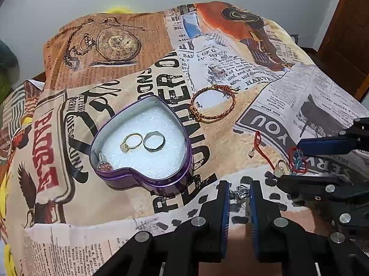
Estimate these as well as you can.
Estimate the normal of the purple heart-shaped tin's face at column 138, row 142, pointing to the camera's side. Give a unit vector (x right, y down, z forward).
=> x=-0.10, y=-0.58, z=-0.81
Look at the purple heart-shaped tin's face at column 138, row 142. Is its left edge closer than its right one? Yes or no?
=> no
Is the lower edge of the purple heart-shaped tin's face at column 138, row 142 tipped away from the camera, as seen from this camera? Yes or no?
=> no
